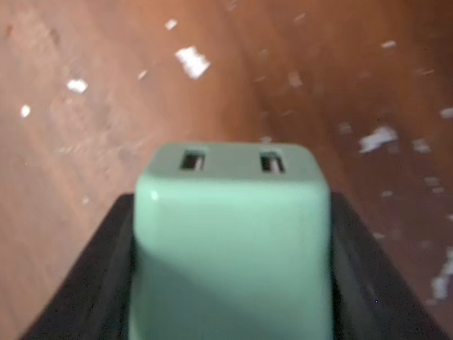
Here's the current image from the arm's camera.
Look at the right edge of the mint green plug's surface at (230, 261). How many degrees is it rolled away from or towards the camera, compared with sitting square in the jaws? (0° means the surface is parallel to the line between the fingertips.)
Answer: 0°
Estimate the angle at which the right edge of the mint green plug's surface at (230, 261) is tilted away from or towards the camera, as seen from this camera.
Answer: 3° away from the camera
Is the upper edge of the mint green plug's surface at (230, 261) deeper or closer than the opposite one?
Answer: closer
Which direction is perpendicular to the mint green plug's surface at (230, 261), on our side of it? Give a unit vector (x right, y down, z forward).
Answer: (0.04, 0.32, -0.95)
